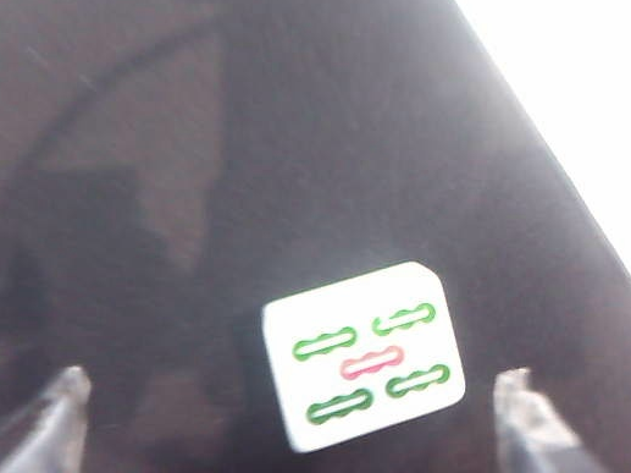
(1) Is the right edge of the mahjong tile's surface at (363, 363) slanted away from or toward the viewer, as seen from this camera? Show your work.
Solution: Normal (right, down, forward): [0.11, 0.11, -0.99]
Result: away from the viewer
